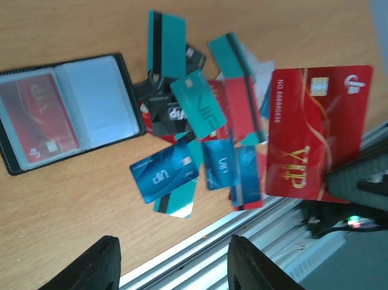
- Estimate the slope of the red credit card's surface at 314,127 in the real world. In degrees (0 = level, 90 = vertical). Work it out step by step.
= Normal (right, down, forward): [-0.23, 0.21, -0.95]
Up: [0.48, -0.07, -0.87]
Result: 46 deg
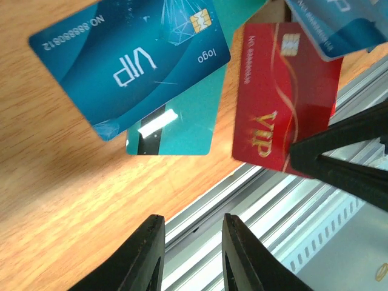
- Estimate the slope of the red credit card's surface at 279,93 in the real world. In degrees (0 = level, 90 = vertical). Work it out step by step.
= Normal (right, down, forward): [-0.49, 0.28, -0.82]
Up: [0.47, 0.31, -0.83]
Result: 58 deg
